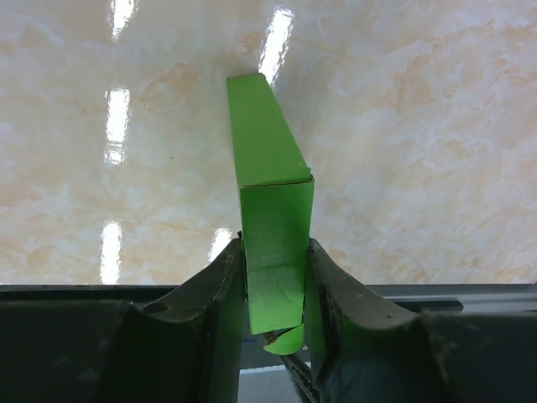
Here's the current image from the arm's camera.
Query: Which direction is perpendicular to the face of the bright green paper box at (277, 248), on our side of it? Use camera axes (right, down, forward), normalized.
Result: x=0.16, y=0.57, z=-0.80
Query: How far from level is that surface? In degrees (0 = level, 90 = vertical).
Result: 6°
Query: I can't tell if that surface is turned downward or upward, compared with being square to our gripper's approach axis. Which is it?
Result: up
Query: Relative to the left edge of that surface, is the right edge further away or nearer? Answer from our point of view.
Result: further away
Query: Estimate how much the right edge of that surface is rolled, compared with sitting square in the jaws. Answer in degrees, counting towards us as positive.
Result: -11
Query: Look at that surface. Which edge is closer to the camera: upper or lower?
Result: upper
